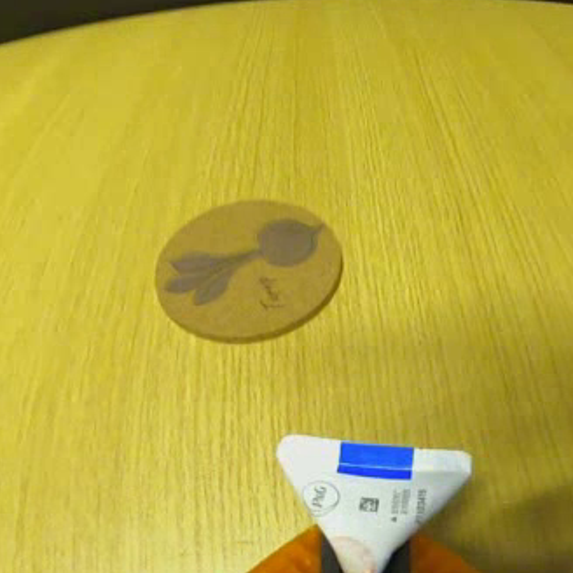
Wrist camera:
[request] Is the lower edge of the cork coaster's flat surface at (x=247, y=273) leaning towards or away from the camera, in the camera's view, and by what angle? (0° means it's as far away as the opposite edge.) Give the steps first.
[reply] Normal (right, down, forward): (-0.14, -0.59, -0.79)
Result: 39 deg towards the camera
